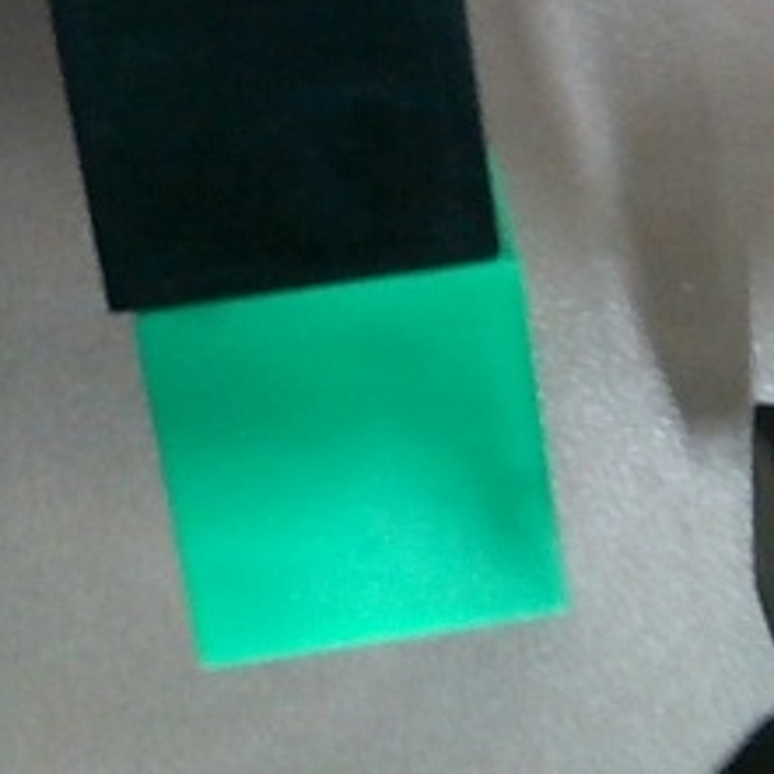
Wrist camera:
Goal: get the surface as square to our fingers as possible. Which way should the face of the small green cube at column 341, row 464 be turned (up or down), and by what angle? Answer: turn it up by 5 degrees
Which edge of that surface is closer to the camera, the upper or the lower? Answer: upper
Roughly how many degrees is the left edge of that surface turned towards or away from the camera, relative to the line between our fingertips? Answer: towards by 3 degrees
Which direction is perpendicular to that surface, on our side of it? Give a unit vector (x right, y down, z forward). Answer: [0.02, 0.50, -0.87]
